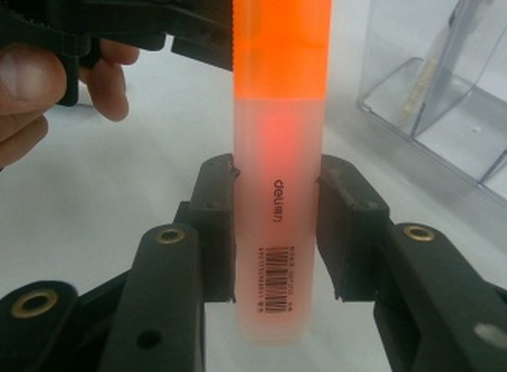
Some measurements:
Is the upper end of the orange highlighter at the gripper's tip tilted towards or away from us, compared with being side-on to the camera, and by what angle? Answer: towards by 14 degrees
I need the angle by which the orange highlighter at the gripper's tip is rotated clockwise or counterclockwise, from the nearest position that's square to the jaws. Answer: CW by 1 degree
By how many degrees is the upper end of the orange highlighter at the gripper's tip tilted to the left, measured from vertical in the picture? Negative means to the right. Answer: -2
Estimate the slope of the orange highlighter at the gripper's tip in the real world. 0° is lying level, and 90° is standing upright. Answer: 44 degrees
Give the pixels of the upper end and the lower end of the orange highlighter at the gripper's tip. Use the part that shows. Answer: (283, 0) and (270, 344)
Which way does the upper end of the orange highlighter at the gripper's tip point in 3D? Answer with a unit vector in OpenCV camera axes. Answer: (0.02, -0.97, -0.22)
